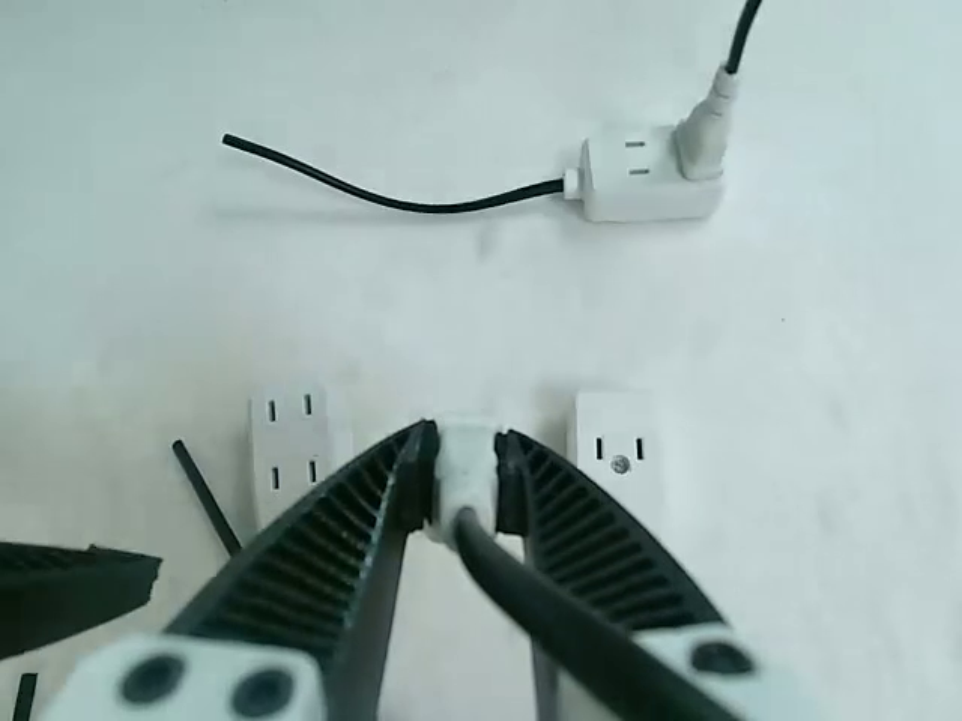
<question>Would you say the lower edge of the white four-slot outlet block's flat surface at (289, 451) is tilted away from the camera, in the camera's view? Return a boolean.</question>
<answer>False</answer>
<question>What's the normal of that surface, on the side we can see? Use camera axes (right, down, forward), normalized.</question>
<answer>(-0.07, -0.33, -0.94)</answer>
